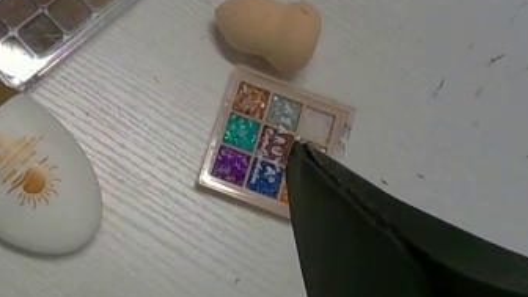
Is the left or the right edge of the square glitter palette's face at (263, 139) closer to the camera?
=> left
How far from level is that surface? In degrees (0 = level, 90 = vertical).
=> 1 degree
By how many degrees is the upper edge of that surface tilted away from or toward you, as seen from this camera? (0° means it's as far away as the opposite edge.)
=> away by 15 degrees
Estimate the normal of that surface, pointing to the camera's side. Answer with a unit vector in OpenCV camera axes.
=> x=0.28, y=-0.24, z=-0.93
